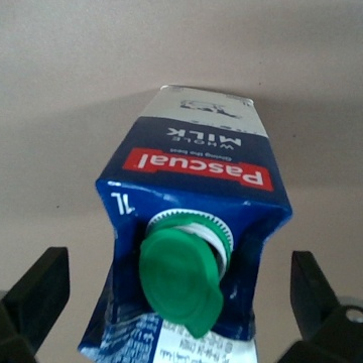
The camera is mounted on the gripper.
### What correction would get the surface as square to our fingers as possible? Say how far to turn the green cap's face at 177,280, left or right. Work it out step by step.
Normal (right, down, forward): x=-0.29, y=0.21, z=-0.93
Fingers: x=0.06, y=-0.23, z=0.97
Result: turn it right by 14°

